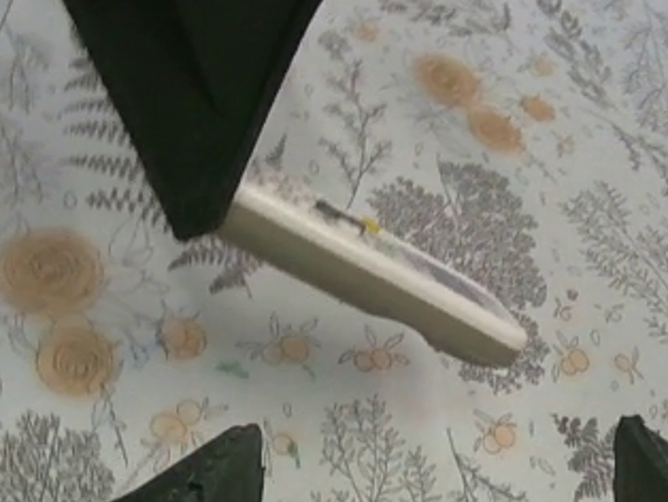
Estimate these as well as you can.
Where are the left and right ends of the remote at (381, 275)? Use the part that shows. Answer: (231, 203) and (526, 344)
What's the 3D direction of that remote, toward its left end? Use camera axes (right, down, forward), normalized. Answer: x=-0.87, y=-0.41, z=-0.28
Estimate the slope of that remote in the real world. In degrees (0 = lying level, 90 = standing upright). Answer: 15°.
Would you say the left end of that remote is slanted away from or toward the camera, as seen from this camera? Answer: Toward.
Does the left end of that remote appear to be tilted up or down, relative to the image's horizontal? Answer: Up.
